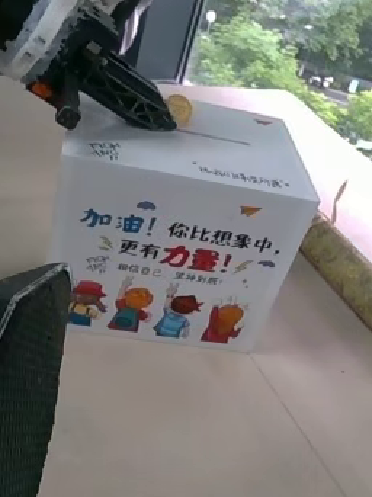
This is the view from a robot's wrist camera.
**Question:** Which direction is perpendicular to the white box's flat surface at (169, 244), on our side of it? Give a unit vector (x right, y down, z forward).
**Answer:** (0.07, 0.54, -0.84)

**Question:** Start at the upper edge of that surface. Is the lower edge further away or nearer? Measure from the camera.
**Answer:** Further away.

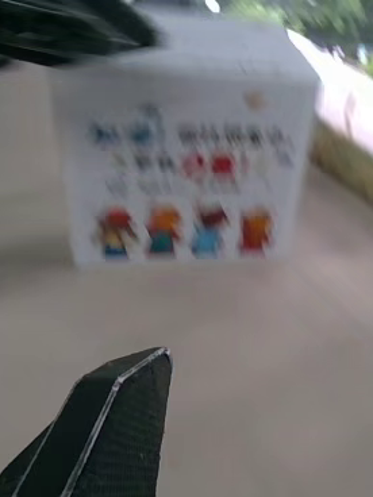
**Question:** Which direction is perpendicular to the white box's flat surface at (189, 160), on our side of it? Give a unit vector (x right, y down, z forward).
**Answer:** (0.07, 0.49, -0.87)

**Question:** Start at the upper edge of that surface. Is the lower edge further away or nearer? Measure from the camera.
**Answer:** Further away.

